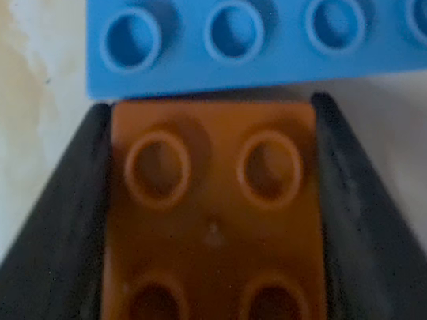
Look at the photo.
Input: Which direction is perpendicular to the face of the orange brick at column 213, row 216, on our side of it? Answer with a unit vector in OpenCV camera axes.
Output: [0.02, 0.12, -0.99]
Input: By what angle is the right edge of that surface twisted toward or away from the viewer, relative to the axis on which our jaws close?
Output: away from the viewer by 2 degrees
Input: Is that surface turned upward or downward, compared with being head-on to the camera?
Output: downward
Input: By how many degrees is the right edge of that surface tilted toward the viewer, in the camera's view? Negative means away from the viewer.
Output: -1
